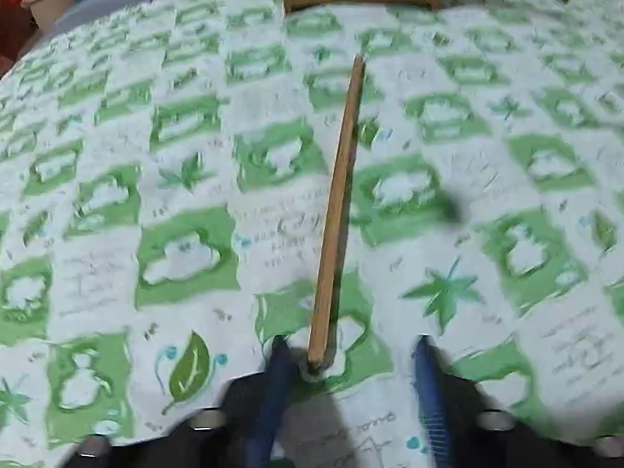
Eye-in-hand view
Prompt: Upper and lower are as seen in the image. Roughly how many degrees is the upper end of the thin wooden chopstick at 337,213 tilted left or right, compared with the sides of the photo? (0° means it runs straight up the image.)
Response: right by 8 degrees

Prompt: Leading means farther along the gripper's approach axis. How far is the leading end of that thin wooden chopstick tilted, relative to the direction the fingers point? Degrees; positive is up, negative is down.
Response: 40

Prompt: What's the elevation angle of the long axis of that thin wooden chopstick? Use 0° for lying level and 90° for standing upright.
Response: 1 degree

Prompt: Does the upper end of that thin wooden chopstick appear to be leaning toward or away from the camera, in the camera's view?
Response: away

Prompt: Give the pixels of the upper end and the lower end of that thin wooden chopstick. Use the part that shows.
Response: 360,54 and 317,374

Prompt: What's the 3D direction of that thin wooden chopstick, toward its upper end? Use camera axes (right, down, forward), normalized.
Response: x=0.14, y=-0.80, z=0.59

